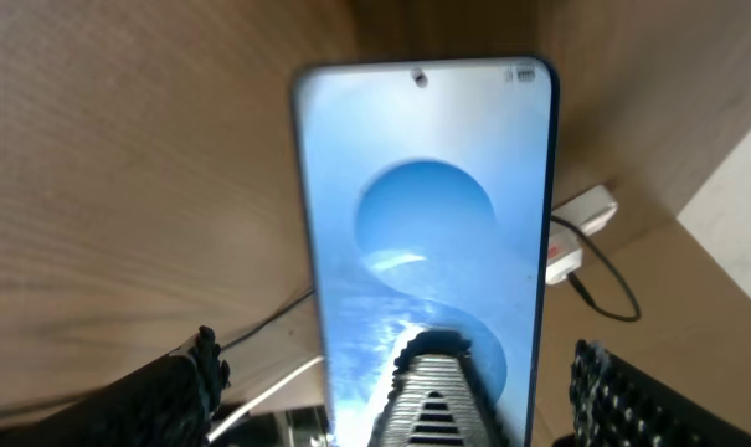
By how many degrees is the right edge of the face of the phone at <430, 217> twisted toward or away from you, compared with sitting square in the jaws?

4° toward

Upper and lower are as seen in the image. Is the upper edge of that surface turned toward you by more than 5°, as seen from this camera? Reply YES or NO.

YES

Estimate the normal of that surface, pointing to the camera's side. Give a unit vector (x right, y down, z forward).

[-0.12, 0.35, -0.93]

